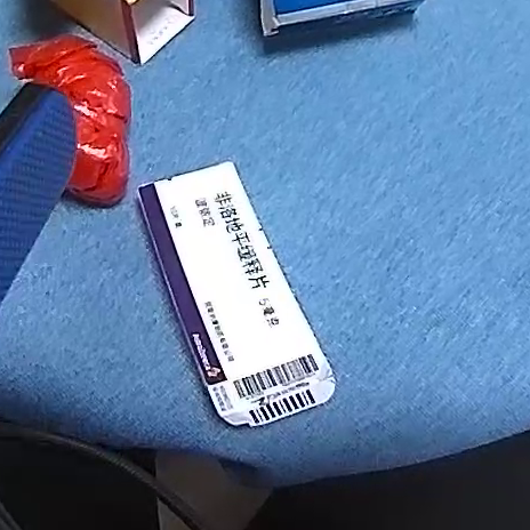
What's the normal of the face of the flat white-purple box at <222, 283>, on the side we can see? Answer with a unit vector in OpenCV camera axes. (-0.15, -0.35, -0.93)
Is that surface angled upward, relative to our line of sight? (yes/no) Yes.
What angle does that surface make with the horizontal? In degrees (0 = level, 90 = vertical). 6 deg.
